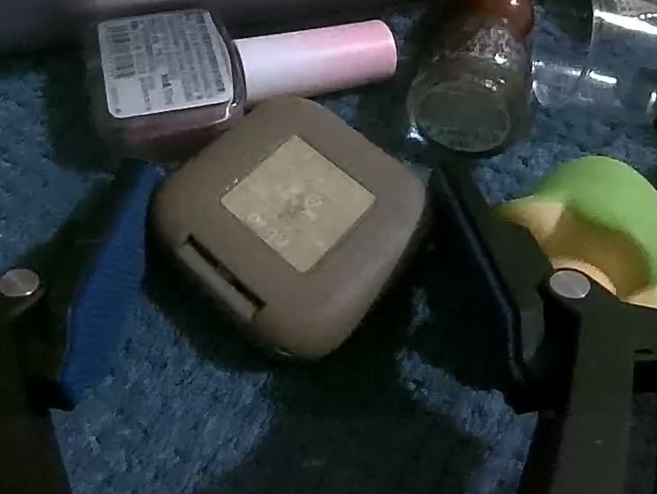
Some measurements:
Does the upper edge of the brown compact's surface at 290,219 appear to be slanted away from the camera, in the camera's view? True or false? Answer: true
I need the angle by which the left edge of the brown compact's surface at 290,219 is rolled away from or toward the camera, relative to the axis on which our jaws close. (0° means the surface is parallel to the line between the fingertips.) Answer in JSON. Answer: {"direction": "toward", "degrees": 4}
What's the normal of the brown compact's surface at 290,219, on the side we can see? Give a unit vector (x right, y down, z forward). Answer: [0.15, -0.35, -0.93]
